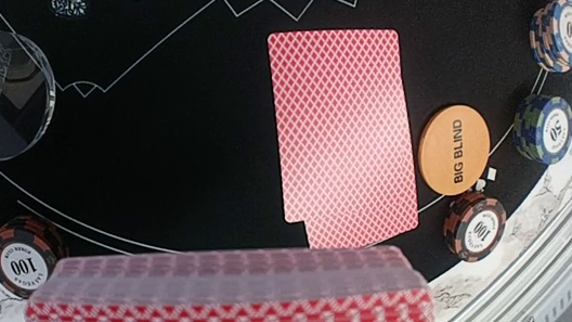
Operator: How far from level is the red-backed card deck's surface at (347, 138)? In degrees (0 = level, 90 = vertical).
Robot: 1°
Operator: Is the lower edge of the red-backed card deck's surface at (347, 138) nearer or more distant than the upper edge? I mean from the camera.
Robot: more distant
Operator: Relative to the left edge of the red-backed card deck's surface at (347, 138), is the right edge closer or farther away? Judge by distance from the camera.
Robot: farther away
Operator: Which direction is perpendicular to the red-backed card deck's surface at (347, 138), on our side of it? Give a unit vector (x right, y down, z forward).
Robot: [0.21, 0.24, -0.95]
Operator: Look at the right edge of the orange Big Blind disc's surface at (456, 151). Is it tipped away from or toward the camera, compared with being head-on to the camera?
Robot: away
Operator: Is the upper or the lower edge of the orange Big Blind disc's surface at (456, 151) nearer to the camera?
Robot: upper
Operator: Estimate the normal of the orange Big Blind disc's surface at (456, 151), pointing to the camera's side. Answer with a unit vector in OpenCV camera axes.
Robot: [0.20, 0.23, -0.95]
